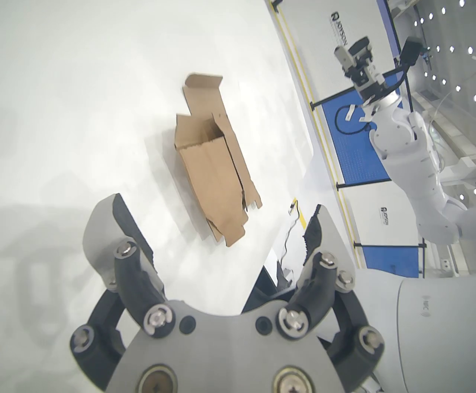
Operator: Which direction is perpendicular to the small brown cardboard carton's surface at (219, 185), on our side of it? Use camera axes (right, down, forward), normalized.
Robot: x=0.77, y=-0.08, z=-0.63
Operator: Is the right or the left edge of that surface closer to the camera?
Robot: Left
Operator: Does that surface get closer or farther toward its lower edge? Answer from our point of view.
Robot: Closer
